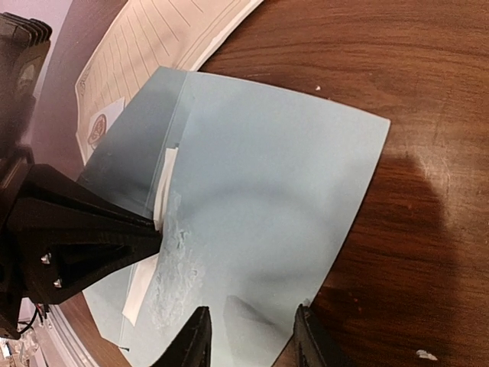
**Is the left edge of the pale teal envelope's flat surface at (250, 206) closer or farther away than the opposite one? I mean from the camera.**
farther away

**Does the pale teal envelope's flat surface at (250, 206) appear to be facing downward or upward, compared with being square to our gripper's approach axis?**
upward

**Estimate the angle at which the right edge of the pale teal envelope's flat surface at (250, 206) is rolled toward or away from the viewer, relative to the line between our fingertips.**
31° toward the viewer

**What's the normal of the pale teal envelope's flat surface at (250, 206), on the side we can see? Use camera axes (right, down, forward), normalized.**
[-0.54, -0.07, -0.84]

